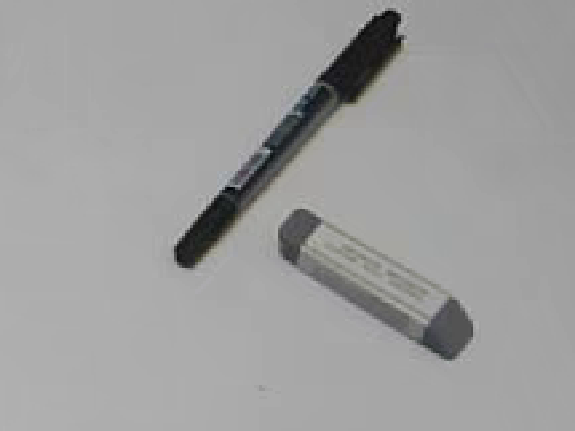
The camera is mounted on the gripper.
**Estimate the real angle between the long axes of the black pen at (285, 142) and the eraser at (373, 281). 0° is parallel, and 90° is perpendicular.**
87°

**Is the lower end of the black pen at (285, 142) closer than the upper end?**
Yes

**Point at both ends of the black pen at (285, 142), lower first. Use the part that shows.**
(176, 262) and (400, 16)

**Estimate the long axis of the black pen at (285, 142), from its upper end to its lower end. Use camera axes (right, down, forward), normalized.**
x=-0.52, y=0.61, z=-0.59

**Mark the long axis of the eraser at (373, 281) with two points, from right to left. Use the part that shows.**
(469, 339) and (282, 225)

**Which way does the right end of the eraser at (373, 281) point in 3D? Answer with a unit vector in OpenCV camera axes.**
x=0.82, y=0.51, z=-0.27

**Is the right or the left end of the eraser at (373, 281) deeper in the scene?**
The left end

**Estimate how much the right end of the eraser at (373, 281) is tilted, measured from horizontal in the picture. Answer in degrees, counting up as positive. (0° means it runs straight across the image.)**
-31

